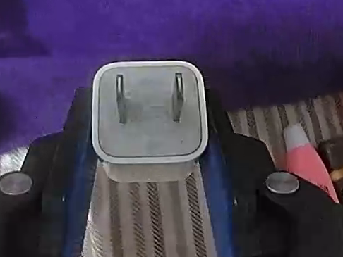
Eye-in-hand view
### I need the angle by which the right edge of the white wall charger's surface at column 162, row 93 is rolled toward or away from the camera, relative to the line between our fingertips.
Away by 1 deg

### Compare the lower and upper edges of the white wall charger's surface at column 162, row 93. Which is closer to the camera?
Lower

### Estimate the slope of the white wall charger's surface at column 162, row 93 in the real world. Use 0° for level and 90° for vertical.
5 deg

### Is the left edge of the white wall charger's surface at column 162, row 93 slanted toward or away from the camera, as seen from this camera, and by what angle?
Toward by 4 deg

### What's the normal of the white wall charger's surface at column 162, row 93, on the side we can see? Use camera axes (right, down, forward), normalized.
x=0.08, y=-0.29, z=-0.95

